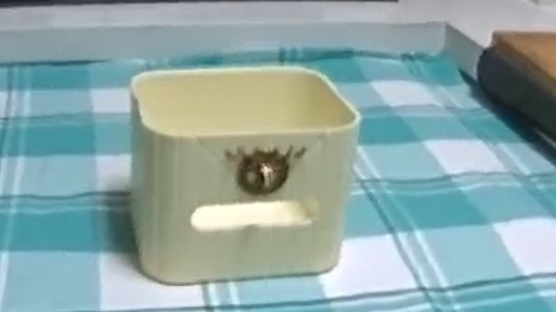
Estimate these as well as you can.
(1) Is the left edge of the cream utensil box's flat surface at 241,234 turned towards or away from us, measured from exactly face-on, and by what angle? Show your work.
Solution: Normal (right, down, forward): x=0.27, y=0.44, z=-0.85
Result: Towards by 16 degrees
